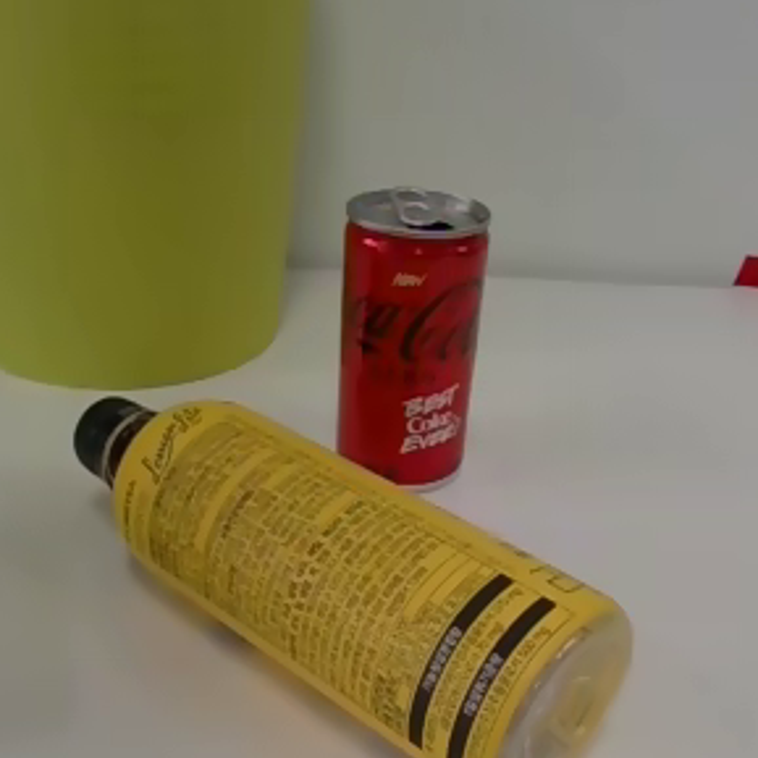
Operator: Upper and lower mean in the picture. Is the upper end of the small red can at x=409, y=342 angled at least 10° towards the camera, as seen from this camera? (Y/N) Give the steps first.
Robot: Ends: upper x=425, y=190; lower x=393, y=485
Axis, lower to upper (right, down, forward): x=0.08, y=-0.90, z=-0.42
Result: Y
